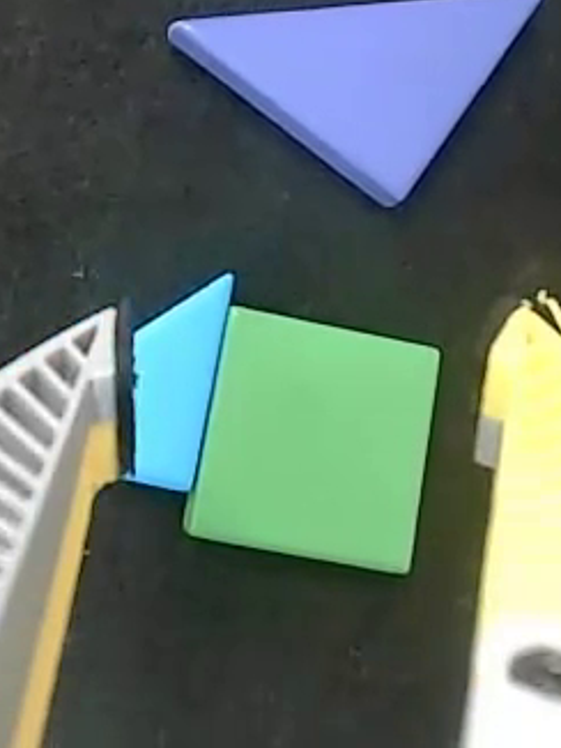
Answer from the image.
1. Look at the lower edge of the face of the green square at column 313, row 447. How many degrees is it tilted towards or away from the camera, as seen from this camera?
Away from the camera by 4 deg
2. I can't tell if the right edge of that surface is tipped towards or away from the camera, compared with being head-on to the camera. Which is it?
Away from the camera
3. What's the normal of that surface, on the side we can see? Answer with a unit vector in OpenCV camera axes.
[0.23, 0.01, -0.97]
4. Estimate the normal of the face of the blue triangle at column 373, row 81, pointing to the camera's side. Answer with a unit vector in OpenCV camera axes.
[0.21, -0.01, -0.98]
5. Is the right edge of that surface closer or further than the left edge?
Further
